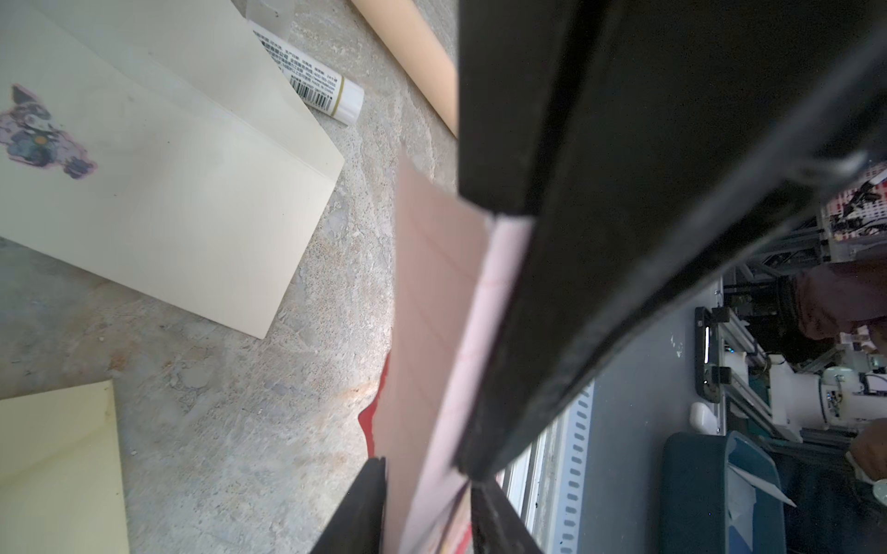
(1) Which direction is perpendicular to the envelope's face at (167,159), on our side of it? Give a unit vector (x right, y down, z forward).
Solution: x=0.59, y=-0.17, z=-0.79
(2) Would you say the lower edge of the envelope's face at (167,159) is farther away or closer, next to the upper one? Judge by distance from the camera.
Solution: closer
